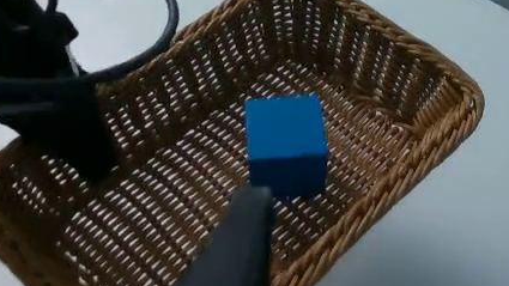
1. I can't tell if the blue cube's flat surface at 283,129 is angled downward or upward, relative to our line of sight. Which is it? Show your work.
Normal (right, down, forward): [-0.05, -0.64, -0.77]
Result: Upward
